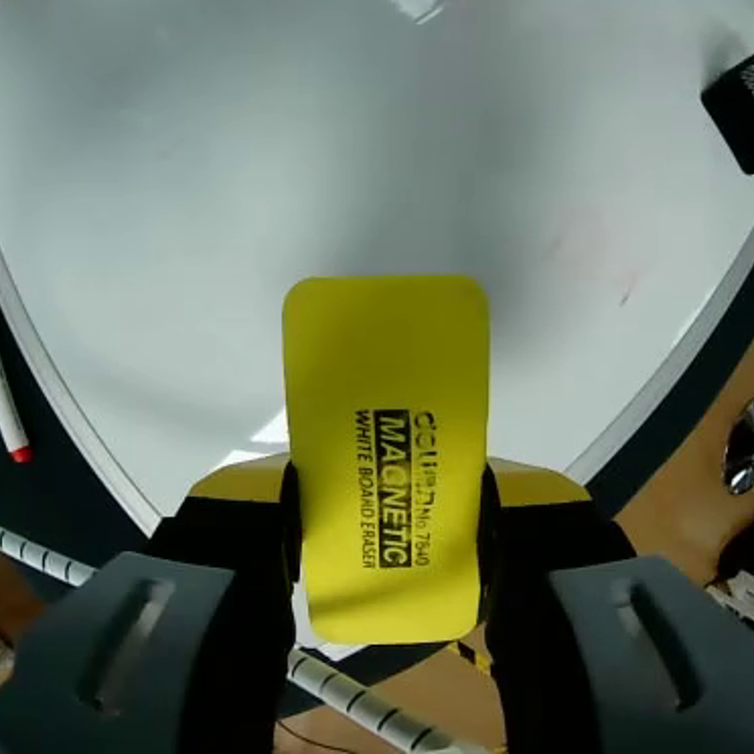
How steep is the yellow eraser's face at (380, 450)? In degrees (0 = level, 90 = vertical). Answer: 5 deg
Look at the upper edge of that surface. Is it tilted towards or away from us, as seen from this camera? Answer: towards us
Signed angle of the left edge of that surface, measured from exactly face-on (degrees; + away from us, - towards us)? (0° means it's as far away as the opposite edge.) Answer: 0
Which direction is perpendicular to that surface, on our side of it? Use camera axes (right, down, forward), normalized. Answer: x=0.00, y=0.09, z=-1.00
